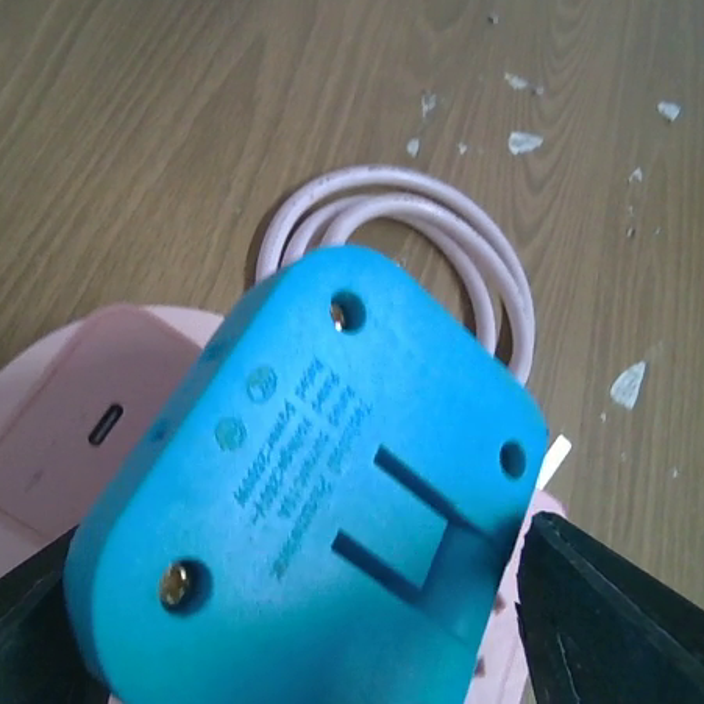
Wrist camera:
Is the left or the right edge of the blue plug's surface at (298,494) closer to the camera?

Left.

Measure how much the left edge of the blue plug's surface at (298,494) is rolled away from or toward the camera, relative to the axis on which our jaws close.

30 deg toward.

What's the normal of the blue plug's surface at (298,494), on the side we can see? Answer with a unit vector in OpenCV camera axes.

(0.54, -0.17, -0.82)

